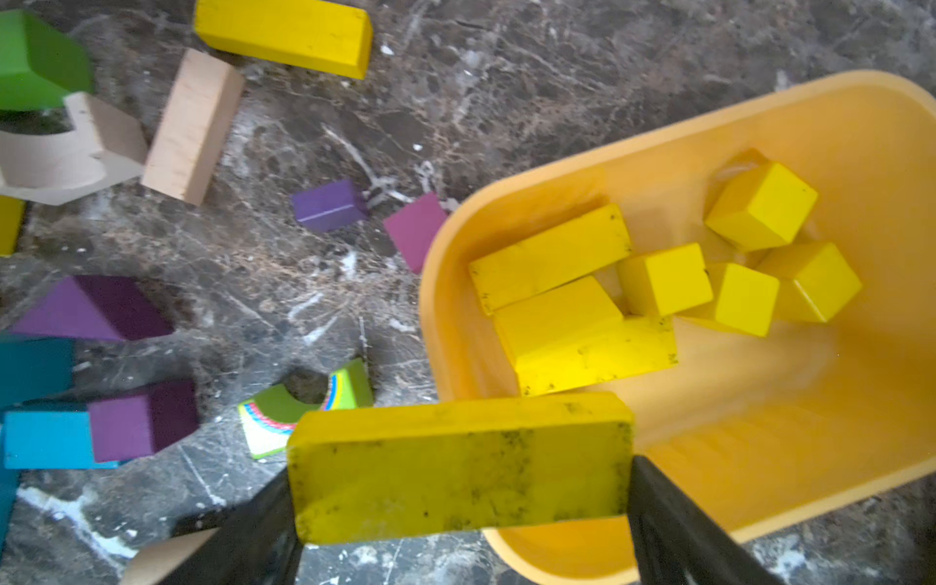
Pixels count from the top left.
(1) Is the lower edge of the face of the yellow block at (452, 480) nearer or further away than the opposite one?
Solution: further away
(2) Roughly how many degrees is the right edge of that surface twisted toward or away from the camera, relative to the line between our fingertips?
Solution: away from the camera by 5 degrees
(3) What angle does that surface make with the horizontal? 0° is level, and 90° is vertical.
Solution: 11 degrees
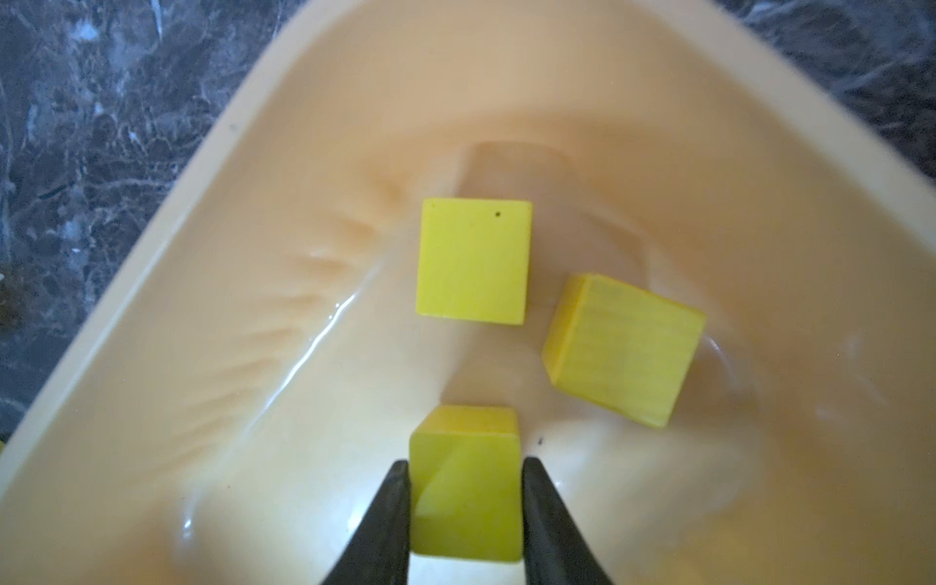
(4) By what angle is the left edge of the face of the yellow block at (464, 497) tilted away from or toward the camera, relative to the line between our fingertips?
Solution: away from the camera by 5 degrees
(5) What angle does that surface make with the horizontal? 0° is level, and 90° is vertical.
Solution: 9 degrees
